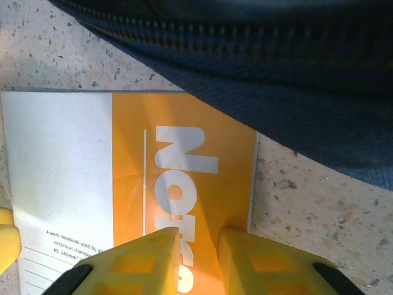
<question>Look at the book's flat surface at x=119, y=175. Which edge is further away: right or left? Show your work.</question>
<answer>Normal (right, down, forward): (-0.40, 0.13, -0.91)
Result: left</answer>
